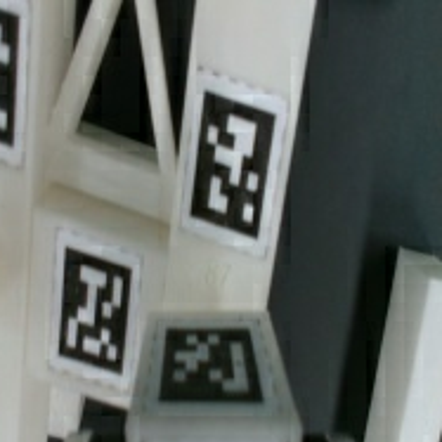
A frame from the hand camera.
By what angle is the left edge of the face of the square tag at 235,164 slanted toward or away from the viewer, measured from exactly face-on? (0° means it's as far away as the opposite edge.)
6 deg toward
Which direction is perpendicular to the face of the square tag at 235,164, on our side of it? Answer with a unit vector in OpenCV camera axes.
(0.07, 0.20, -0.98)
